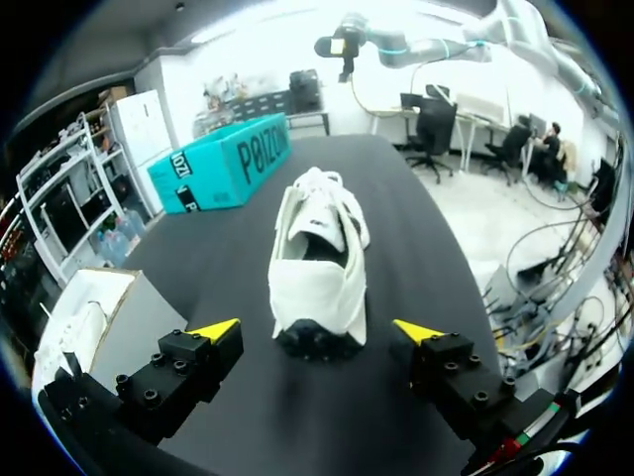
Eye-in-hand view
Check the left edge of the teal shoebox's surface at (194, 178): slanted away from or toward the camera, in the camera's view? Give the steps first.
Normal (right, down, forward): x=-0.15, y=0.65, z=-0.74
Result: away

